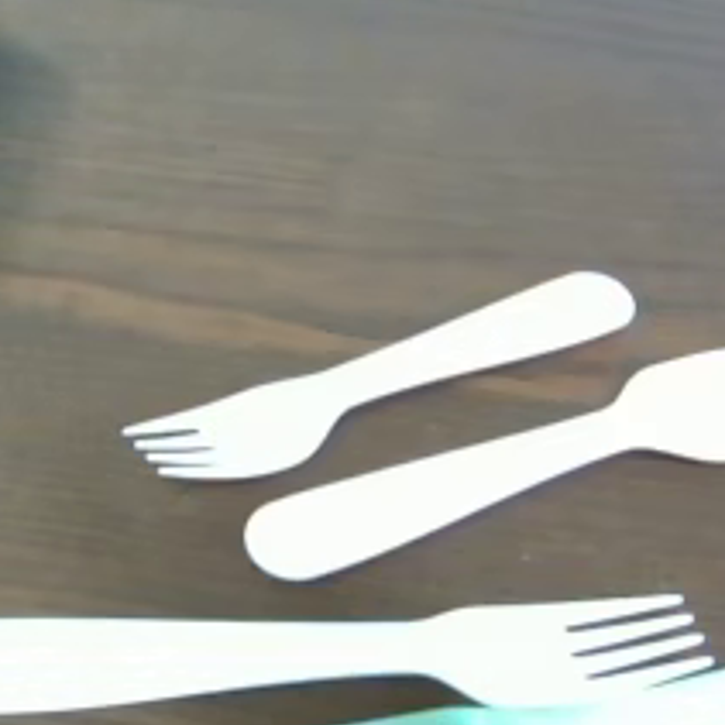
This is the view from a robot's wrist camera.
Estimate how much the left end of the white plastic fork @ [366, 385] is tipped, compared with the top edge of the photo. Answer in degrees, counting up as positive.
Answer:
-22
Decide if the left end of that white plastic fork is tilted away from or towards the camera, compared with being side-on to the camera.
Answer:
Towards the camera
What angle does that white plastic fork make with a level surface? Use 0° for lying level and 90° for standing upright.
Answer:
0 deg
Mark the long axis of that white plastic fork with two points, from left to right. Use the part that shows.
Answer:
[140, 474] and [627, 282]
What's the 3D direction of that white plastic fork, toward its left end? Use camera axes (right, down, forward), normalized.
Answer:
x=-0.75, y=0.29, z=-0.59
